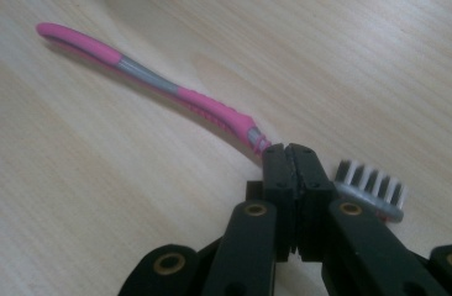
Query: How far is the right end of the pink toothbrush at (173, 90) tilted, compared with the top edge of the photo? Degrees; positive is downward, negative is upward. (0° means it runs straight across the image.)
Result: 28
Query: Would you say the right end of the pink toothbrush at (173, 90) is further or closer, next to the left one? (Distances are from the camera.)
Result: closer
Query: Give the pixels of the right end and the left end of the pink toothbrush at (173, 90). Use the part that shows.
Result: (270, 142) and (40, 19)
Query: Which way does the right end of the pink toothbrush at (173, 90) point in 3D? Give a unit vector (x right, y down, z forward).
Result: [0.85, 0.47, -0.21]
